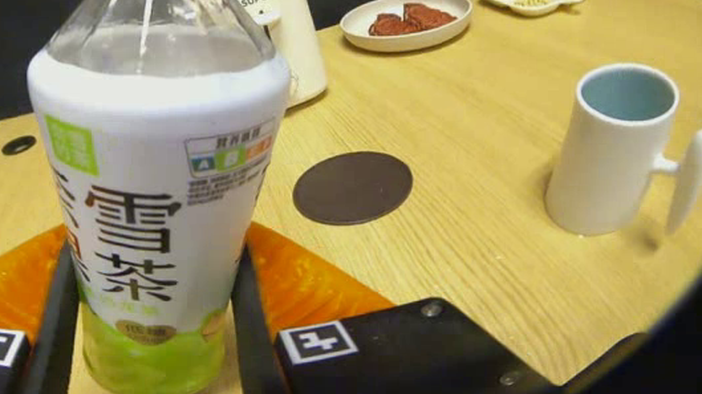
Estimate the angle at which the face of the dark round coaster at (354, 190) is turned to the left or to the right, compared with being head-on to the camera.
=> left by 10°
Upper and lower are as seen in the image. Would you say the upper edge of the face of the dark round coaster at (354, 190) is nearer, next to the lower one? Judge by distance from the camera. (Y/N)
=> N
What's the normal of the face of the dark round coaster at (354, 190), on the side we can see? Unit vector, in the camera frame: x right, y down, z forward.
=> x=-0.12, y=-0.70, z=-0.71
